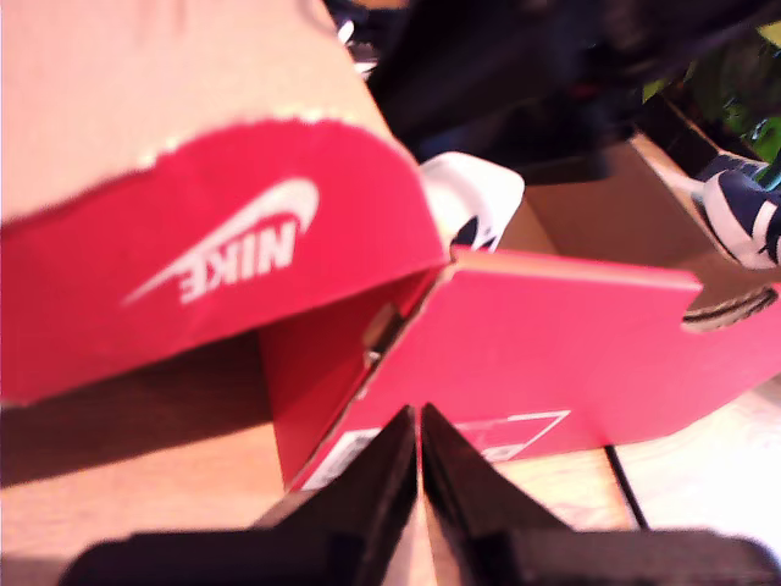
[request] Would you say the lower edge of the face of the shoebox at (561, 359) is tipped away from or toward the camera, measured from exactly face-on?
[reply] away
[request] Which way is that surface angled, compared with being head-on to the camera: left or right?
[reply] right
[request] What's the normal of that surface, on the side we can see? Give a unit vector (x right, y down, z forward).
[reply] x=0.29, y=0.77, z=-0.56
